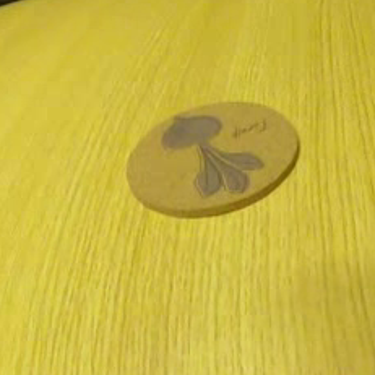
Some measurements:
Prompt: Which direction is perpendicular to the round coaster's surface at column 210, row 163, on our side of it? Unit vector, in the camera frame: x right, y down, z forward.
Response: (-0.29, -0.69, -0.66)

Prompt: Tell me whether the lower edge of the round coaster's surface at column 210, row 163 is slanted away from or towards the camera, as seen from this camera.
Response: towards the camera

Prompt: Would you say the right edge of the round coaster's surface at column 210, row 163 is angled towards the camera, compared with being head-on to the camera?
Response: yes

